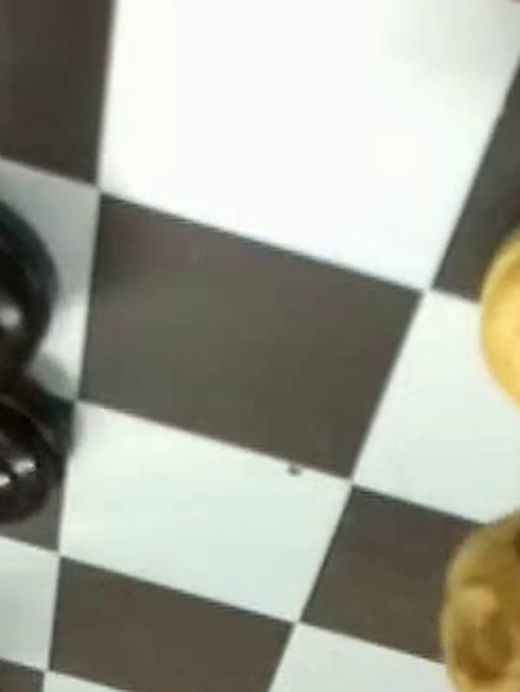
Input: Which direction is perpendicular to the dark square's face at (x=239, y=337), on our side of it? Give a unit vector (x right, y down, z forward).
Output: x=-0.21, y=0.72, z=-0.66
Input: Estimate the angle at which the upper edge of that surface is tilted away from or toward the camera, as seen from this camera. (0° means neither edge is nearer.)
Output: Toward by 48 degrees
